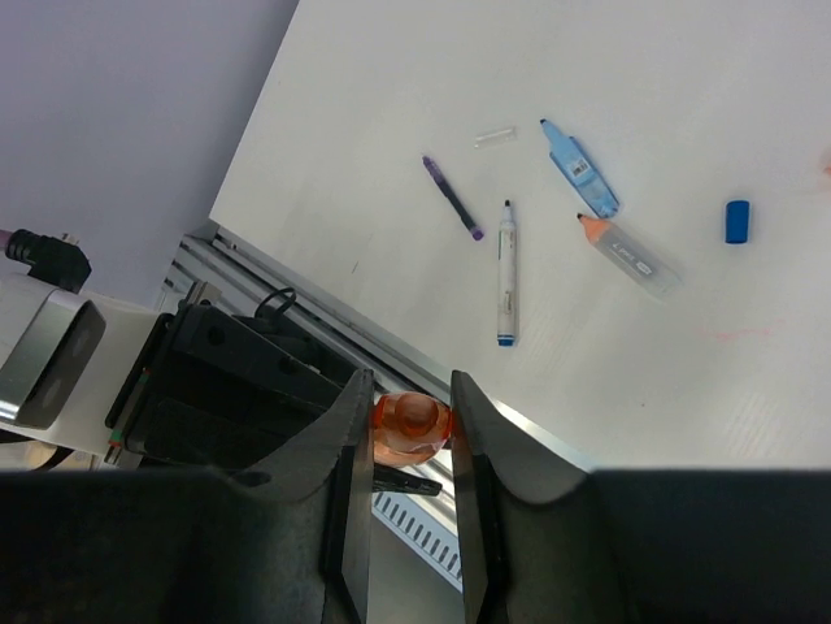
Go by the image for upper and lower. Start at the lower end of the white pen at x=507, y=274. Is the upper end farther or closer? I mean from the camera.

farther

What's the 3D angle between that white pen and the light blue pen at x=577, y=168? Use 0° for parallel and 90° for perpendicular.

31°

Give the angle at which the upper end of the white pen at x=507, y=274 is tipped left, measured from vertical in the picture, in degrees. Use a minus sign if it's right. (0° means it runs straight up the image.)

-1

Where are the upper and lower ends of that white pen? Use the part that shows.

x=508, y=200 and x=505, y=346

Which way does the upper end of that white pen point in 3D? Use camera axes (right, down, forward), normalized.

x=0.05, y=-0.99, z=0.14

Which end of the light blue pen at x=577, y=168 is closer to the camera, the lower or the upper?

lower

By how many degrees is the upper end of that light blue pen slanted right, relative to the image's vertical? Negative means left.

-36

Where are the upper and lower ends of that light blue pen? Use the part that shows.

x=541, y=119 and x=612, y=216

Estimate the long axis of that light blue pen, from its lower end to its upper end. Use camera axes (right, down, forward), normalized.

x=-0.42, y=-0.83, z=0.38

